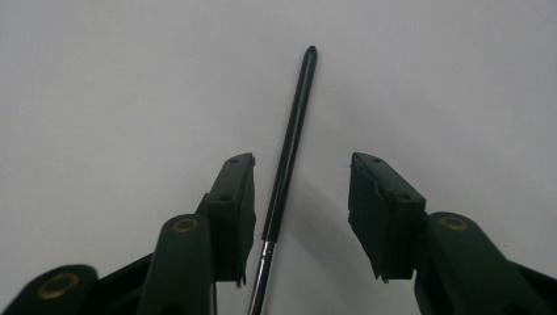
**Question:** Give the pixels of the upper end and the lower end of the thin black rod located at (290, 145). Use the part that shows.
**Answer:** (313, 46) and (268, 241)

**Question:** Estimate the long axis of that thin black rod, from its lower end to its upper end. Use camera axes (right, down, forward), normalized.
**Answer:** (0.23, -0.96, 0.19)

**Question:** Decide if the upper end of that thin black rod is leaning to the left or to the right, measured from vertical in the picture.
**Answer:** Right.

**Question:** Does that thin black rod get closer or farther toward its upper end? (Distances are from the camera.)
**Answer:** Farther.

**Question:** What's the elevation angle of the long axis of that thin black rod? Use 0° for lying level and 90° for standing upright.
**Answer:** 2 deg.

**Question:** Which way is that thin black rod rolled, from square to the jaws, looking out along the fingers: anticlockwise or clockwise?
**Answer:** Clockwise.

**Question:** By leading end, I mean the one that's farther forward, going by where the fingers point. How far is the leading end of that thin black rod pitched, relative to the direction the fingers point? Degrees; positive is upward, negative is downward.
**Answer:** 61

